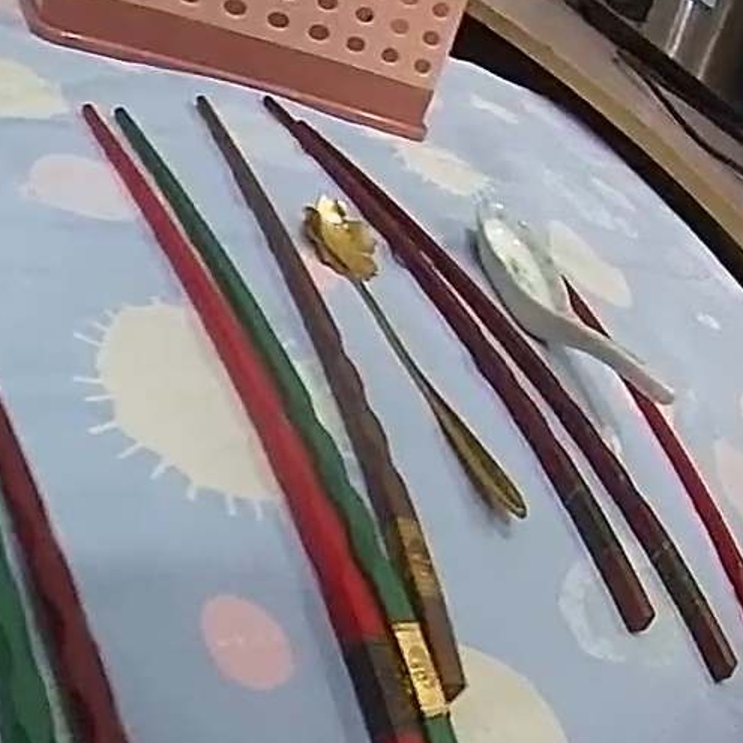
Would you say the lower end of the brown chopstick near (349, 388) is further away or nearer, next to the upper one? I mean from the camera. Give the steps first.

Ends: lower (451, 698); upper (197, 99)
Axis, upper to lower (right, down, forward): x=0.31, y=0.65, z=-0.69
Result: Nearer

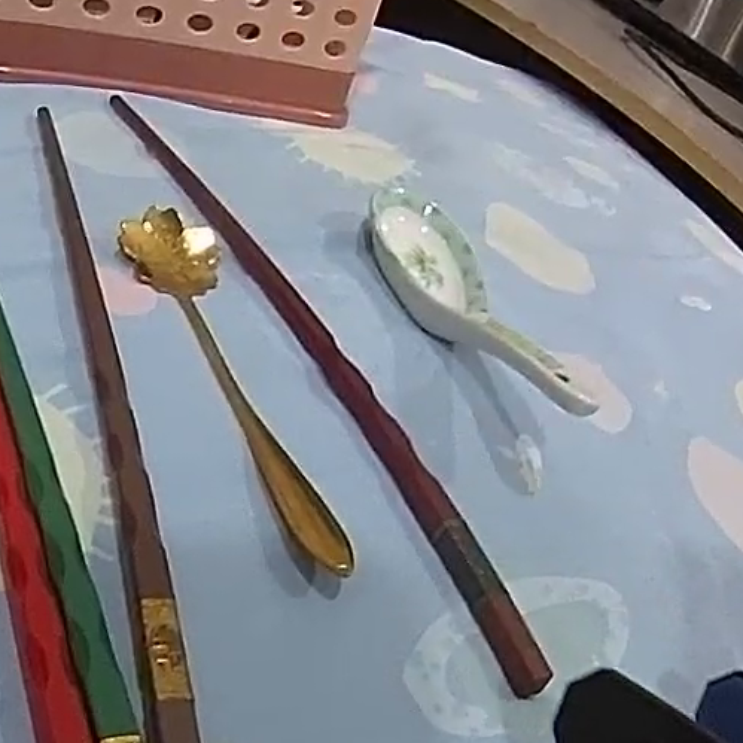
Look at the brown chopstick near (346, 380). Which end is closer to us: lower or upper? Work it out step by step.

Ends: upper (111, 96); lower (538, 693)
Axis, lower to upper (right, down, forward): x=-0.49, y=-0.66, z=0.57
Result: The lower end

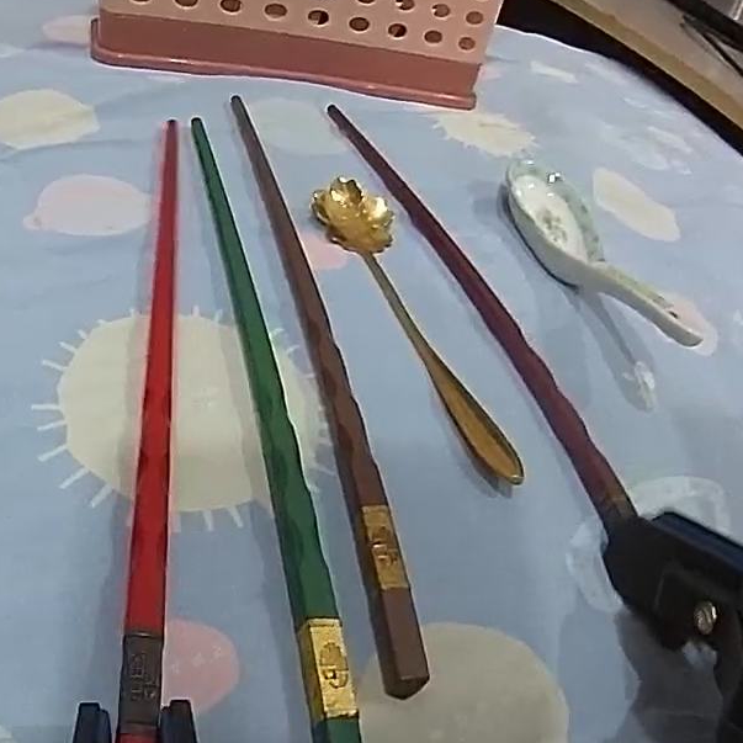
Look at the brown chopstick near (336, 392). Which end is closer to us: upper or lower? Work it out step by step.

Ends: upper (235, 96); lower (412, 696)
Axis, lower to upper (right, down, forward): x=-0.24, y=-0.70, z=0.67
Result: The lower end

